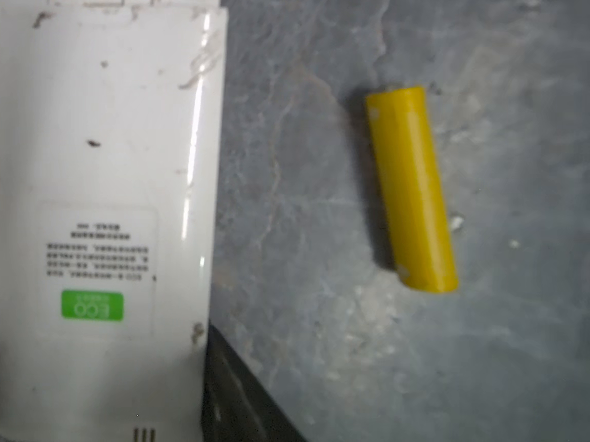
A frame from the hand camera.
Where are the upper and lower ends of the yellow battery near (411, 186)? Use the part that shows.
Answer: (393, 90) and (431, 292)
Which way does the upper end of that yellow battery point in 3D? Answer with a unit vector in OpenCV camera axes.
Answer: [-0.14, -0.94, -0.31]
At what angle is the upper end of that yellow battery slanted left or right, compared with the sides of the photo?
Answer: Left by 11 degrees
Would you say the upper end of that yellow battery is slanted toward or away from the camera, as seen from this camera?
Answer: Toward
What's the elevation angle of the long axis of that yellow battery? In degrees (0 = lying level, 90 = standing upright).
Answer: 2 degrees
